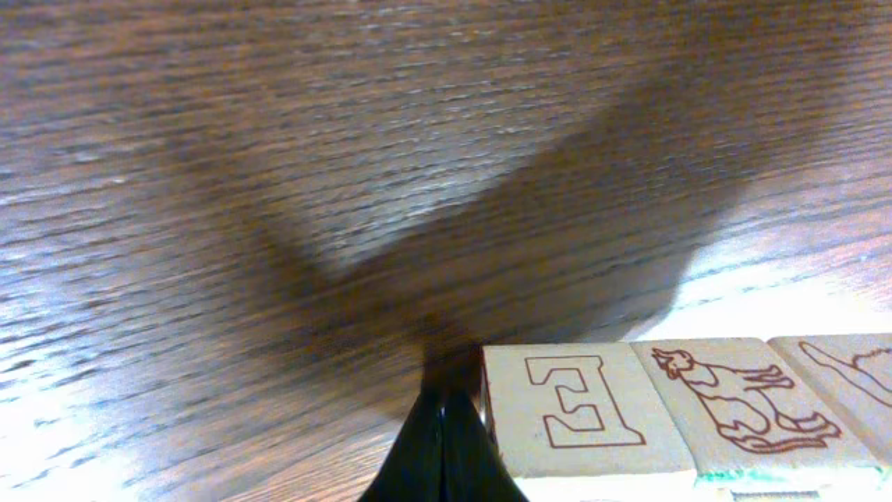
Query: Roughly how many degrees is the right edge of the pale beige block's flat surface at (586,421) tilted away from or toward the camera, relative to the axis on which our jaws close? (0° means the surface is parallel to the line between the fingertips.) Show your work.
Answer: Normal (right, down, forward): x=-0.02, y=-0.84, z=-0.55
Line between the fingertips: x=1.00, y=0.01, z=0.00
Result: 2° toward.
